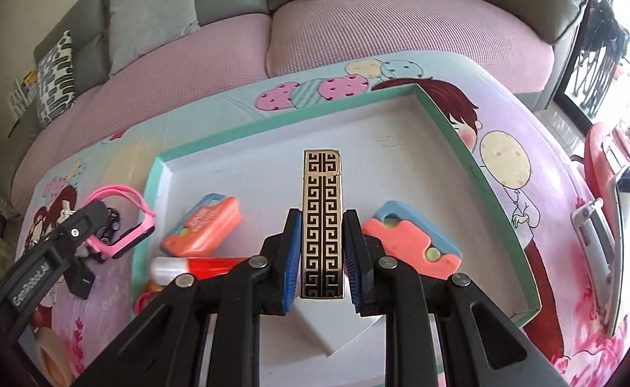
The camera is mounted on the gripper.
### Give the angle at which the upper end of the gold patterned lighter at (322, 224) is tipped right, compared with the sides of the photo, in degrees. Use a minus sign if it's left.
0

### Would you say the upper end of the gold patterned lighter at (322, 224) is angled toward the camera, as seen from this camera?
no

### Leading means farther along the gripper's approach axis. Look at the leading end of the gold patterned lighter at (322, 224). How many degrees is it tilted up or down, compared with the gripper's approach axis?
38 degrees up

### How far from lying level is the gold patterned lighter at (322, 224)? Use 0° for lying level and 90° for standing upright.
3 degrees

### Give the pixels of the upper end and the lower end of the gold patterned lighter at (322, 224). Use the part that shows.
(322, 149) and (322, 299)

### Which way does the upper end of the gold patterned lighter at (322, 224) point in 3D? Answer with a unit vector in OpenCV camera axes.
[0.02, -0.89, 0.46]

